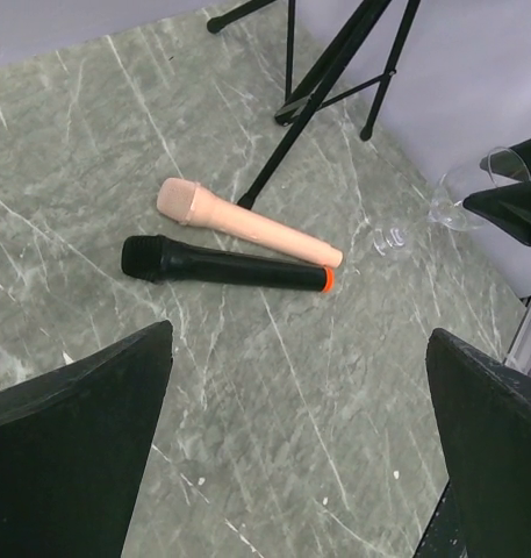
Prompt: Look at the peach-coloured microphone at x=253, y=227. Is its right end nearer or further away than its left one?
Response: Further away.

